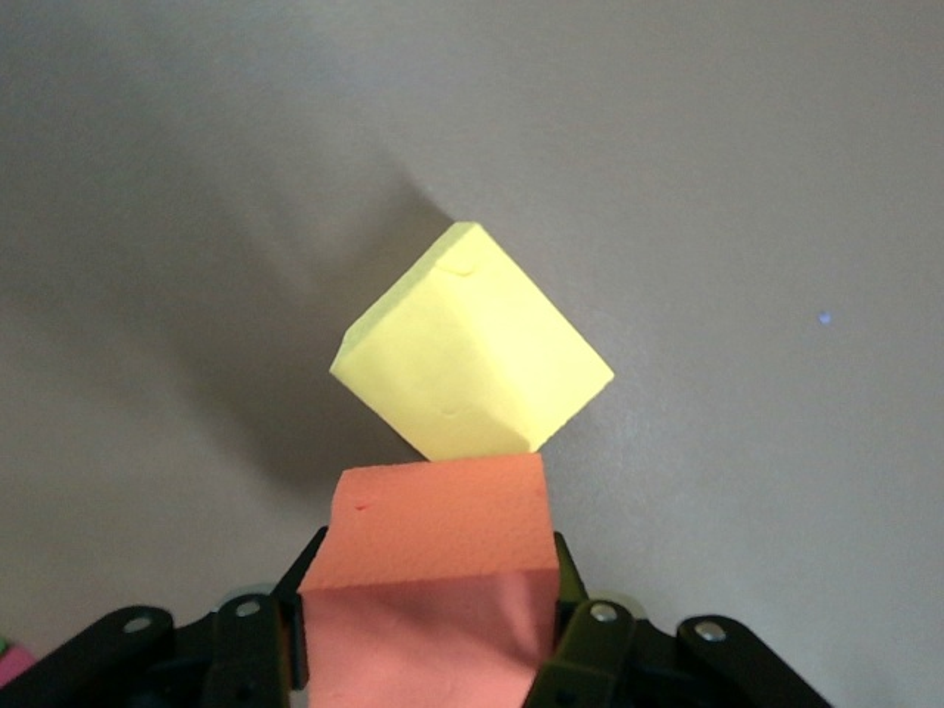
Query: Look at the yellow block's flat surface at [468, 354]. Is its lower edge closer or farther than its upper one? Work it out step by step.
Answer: Normal (right, down, forward): x=0.10, y=0.24, z=-0.97
Result: farther
